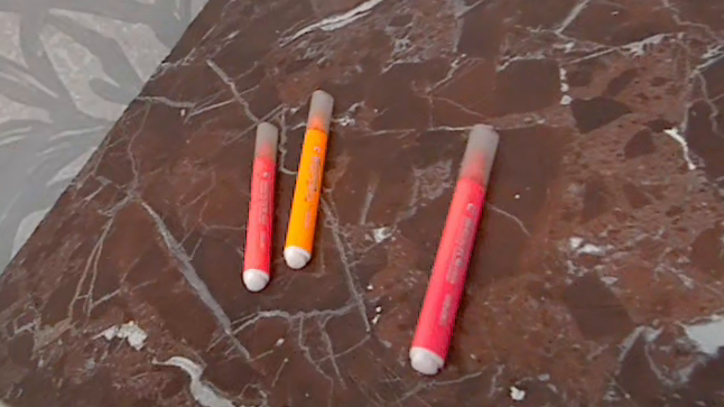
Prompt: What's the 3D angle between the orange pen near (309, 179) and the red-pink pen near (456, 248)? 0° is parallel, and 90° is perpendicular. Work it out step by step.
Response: Ends: lower (295, 269); upper (323, 91)
Axis, upper to lower (right, down, forward): (-0.08, 0.75, -0.66)
Other ends: upper (487, 126); lower (424, 374)
Other axis, lower to upper: (0.29, -0.79, 0.53)
Result: 14 degrees

